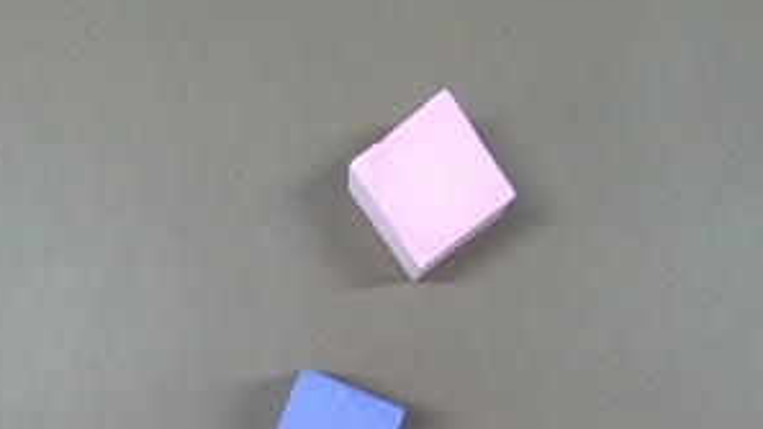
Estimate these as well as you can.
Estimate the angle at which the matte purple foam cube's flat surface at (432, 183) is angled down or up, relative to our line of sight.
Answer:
Up by 11°.
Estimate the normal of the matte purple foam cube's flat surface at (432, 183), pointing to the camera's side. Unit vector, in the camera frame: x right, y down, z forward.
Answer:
(0.05, -0.16, -0.99)
